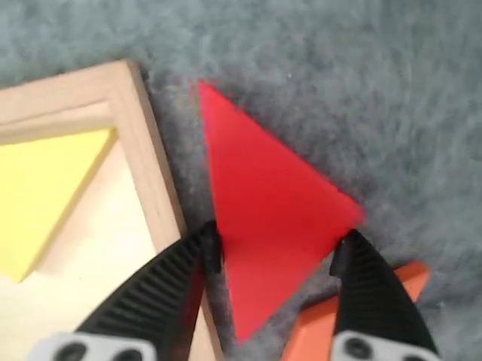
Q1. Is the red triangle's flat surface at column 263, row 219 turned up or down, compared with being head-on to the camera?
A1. Down

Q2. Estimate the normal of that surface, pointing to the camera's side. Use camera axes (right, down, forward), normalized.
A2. (-0.03, 0.33, -0.94)

